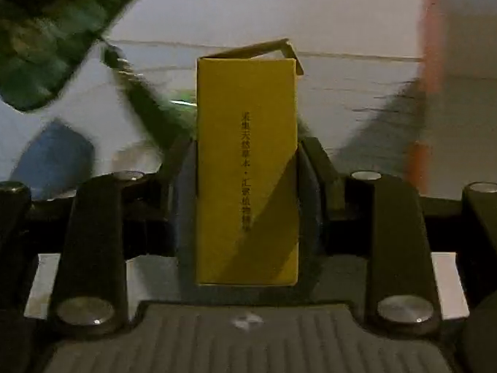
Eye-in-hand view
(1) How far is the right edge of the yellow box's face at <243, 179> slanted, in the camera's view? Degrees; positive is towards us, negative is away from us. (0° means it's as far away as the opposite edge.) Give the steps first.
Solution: Normal (right, down, forward): [-0.03, 0.04, -1.00]
Result: 2
